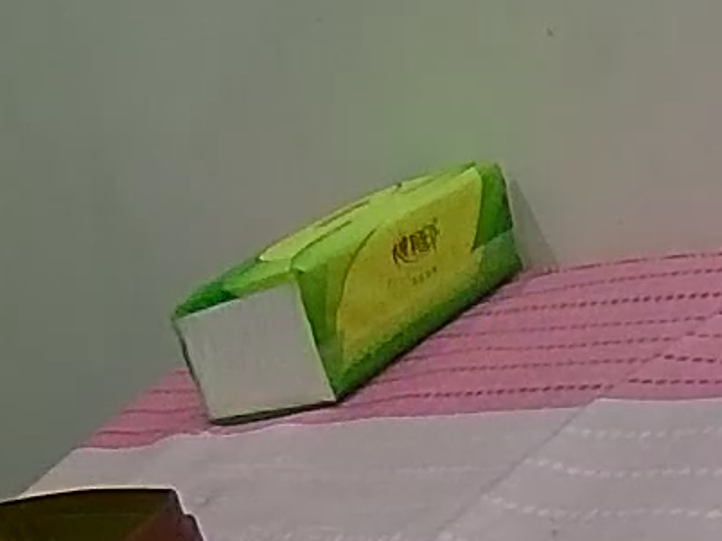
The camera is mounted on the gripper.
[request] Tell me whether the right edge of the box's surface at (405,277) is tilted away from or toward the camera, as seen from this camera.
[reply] Away.
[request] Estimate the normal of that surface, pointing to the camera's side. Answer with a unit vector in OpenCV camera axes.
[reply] x=0.67, y=-0.14, z=-0.72
